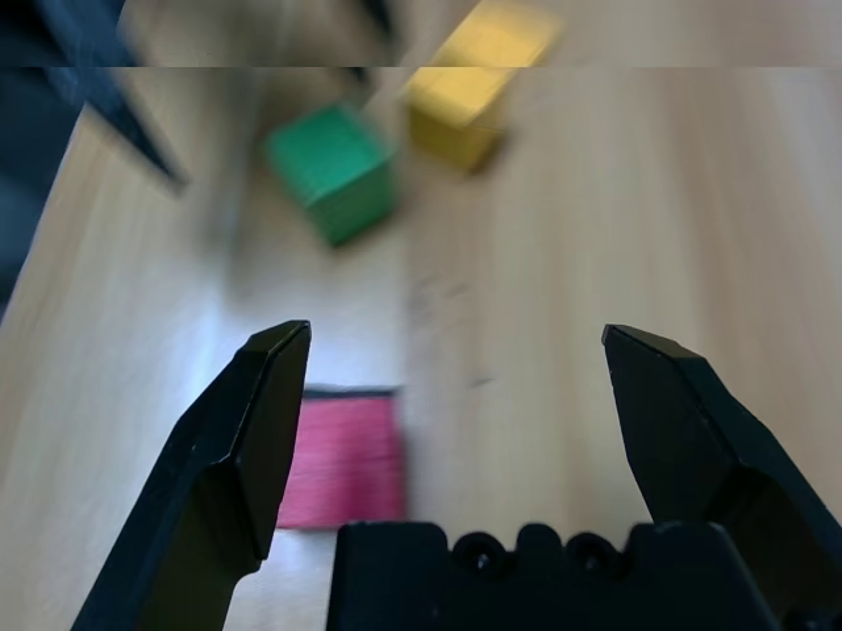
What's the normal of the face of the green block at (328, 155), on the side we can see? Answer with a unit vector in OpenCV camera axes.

(0.00, -0.37, -0.93)

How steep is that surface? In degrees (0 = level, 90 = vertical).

1 degree.

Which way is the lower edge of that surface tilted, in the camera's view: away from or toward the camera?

Toward.

